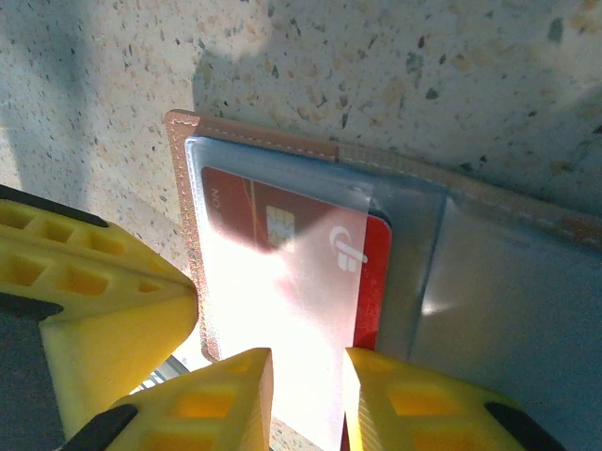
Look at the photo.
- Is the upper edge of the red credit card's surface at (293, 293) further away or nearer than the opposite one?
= Nearer.
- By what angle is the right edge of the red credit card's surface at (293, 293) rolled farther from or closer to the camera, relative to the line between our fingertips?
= 38° closer to the camera.
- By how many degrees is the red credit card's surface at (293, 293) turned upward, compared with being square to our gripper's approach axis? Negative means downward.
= -3
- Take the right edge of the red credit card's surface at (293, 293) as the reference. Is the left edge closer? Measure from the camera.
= No.
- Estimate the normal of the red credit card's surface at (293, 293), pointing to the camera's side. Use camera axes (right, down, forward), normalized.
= (-0.62, 0.38, -0.69)
